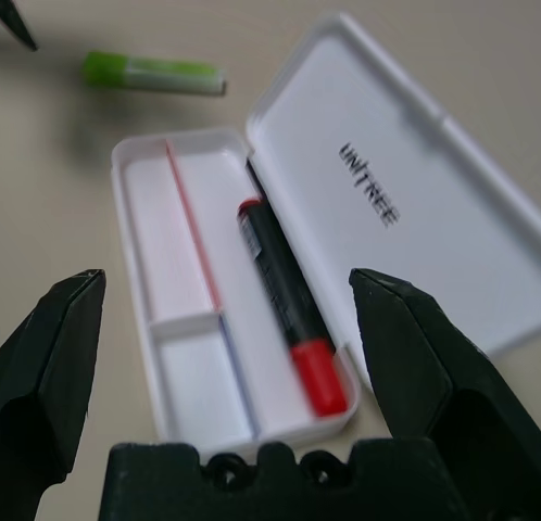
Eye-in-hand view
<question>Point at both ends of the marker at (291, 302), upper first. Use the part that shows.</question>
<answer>(249, 199) and (336, 414)</answer>
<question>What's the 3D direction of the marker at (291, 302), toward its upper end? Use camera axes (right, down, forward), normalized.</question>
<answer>(-0.32, -0.81, 0.49)</answer>
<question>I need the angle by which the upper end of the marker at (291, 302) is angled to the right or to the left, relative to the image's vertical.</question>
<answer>22 deg to the left</answer>
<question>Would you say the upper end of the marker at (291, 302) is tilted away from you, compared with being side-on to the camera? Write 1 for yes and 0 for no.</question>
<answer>1</answer>
